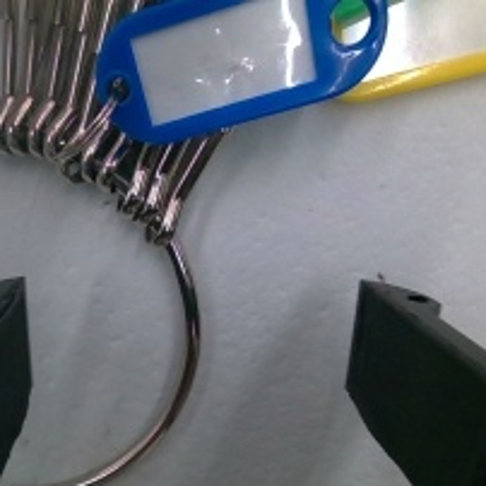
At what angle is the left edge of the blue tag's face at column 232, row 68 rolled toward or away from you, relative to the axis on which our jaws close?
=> 2° away
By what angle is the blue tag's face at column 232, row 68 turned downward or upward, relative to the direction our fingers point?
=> 3° down
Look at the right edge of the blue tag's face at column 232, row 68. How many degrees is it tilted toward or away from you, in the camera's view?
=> 7° away
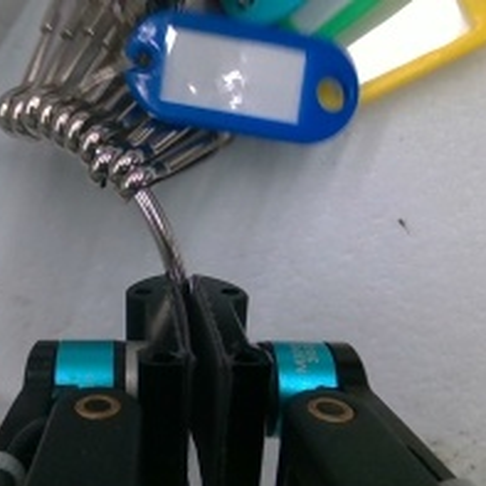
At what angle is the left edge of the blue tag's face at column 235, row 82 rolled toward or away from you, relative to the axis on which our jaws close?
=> 6° away
